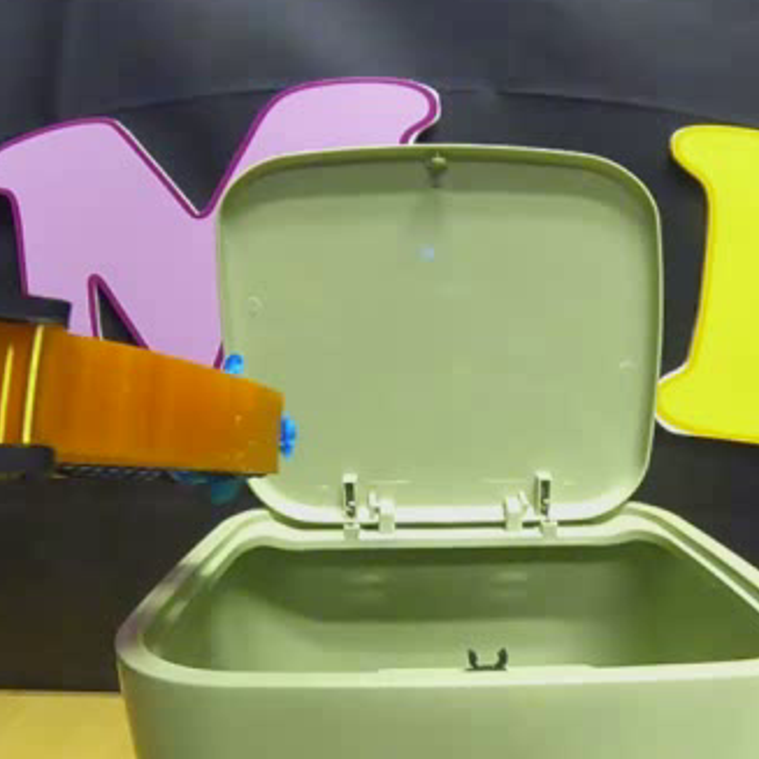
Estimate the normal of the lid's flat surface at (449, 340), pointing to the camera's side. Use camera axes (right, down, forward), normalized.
x=-0.05, y=0.11, z=-0.99
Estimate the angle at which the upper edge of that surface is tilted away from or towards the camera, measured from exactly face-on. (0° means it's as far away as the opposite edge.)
3 deg towards.
